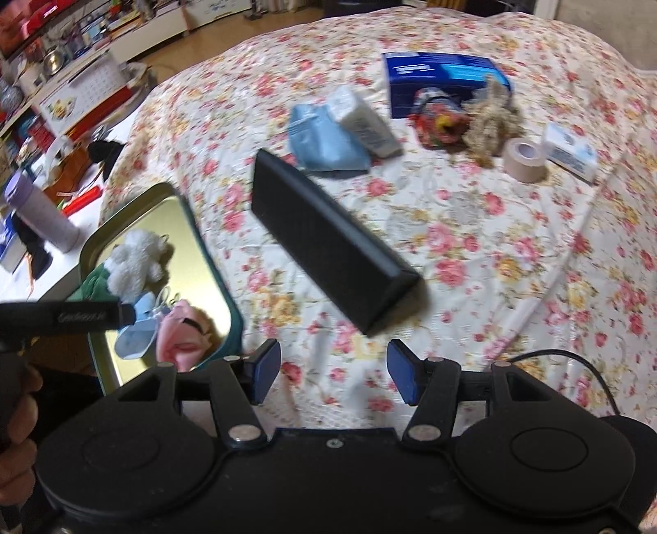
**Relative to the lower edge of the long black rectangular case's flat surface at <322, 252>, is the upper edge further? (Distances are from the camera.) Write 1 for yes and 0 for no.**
0

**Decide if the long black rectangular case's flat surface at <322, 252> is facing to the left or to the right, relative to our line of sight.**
left

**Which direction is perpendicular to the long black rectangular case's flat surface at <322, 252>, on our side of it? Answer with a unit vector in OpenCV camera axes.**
x=-0.74, y=0.37, z=-0.56

